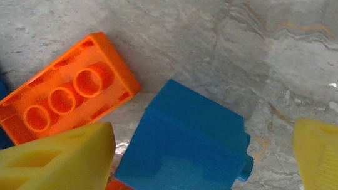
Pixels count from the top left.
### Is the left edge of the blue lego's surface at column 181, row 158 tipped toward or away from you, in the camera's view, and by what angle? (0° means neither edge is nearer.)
10 deg away.

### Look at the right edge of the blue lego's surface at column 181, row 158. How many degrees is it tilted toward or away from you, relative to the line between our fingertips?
4 deg toward.

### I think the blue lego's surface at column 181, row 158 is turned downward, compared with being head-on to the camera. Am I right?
Yep.

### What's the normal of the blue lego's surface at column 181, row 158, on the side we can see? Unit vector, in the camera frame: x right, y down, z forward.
[-0.19, 0.32, -0.93]

